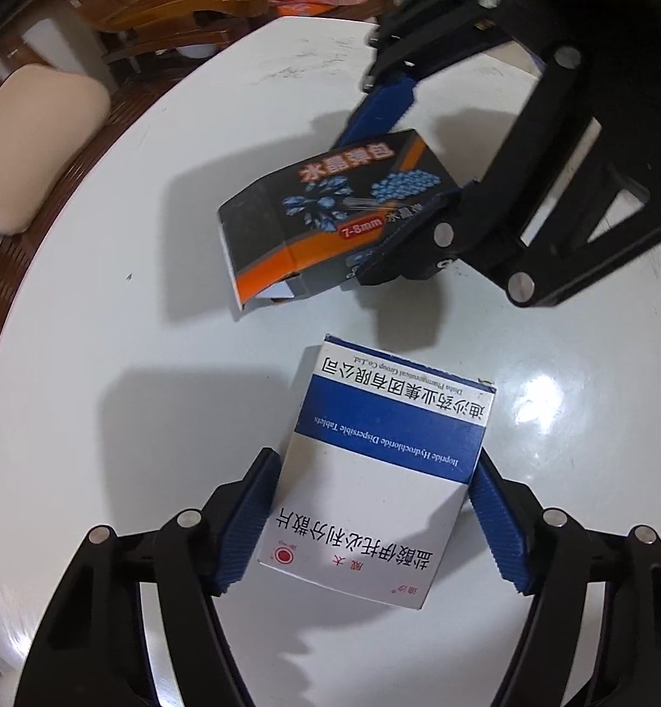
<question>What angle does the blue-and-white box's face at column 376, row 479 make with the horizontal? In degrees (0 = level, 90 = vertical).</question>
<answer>2°.</answer>
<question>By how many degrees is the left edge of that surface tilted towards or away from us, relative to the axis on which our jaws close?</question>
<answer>Away from us by 2°.</answer>
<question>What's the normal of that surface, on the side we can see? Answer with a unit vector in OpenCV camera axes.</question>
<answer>x=-0.14, y=-0.24, z=-0.96</answer>
